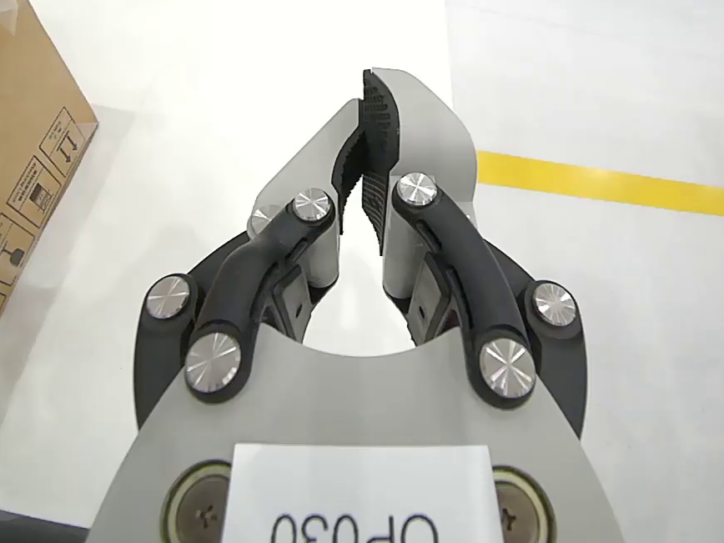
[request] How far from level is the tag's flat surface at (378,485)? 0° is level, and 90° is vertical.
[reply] 24 deg
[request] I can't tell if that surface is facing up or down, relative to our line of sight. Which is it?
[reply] Up
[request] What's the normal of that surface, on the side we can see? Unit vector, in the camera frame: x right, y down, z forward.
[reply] (-0.01, -0.56, -0.83)
